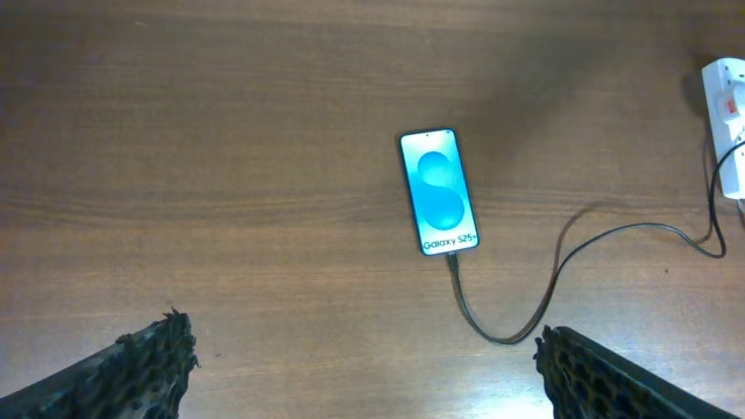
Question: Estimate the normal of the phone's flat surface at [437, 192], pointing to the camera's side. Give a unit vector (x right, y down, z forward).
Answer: (0.10, -0.16, -0.98)

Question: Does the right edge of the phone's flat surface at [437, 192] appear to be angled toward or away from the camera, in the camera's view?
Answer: away from the camera

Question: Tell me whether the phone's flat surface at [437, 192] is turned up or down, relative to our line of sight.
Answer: up

